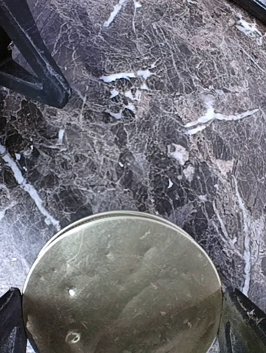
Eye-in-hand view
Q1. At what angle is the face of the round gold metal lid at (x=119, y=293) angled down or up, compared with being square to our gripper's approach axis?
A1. up by 36°

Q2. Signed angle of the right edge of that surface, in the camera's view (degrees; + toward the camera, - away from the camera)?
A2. -1

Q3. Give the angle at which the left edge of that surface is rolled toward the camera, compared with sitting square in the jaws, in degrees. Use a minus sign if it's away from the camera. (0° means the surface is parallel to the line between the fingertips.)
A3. 2

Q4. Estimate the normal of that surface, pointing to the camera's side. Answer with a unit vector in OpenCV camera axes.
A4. (0.07, -0.19, -0.98)

